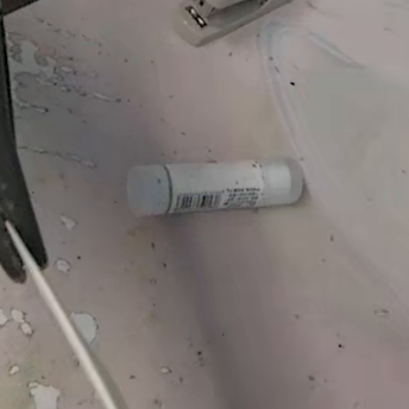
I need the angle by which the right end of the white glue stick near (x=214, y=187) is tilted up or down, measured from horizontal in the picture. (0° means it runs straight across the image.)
Up by 4°.
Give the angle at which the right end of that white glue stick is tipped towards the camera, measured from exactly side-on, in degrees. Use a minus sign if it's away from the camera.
-26
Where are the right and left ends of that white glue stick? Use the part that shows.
(x=303, y=181) and (x=126, y=192)
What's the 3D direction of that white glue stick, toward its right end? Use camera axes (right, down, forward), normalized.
(0.90, -0.06, 0.42)
